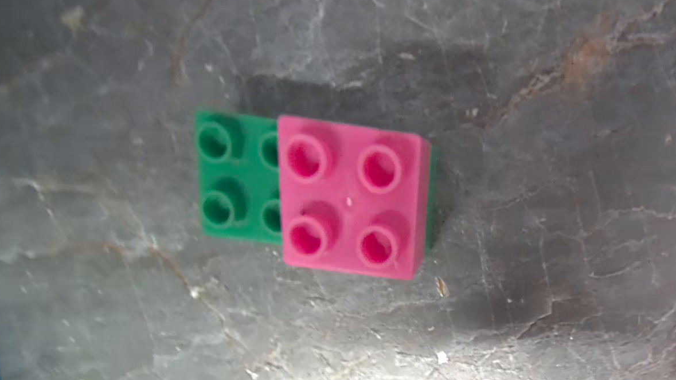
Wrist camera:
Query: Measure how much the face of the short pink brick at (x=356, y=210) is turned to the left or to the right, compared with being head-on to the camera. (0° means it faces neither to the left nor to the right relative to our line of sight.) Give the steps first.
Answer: Normal (right, down, forward): [-0.35, 0.07, -0.93]
Result: to the left by 19°
